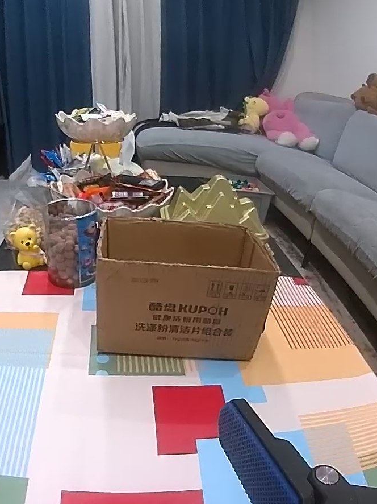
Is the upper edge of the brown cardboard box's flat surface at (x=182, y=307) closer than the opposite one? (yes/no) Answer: Yes.
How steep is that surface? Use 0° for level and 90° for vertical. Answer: 89°.
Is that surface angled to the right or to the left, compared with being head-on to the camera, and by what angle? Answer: Right by 6°.
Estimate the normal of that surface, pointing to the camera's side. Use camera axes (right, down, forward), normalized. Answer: x=0.11, y=0.46, z=-0.88
